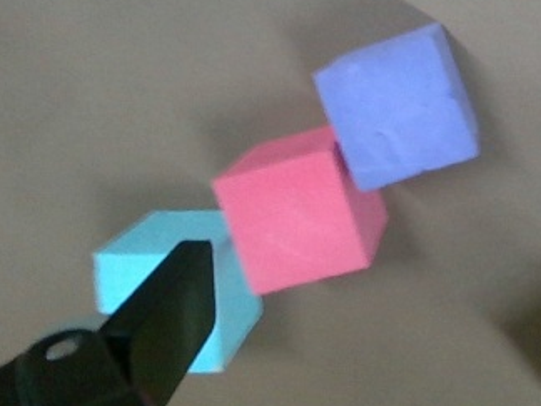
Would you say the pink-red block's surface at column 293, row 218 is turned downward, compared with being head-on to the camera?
yes
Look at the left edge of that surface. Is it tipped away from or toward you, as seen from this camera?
away
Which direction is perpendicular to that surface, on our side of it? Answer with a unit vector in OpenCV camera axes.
x=-0.29, y=0.34, z=-0.89
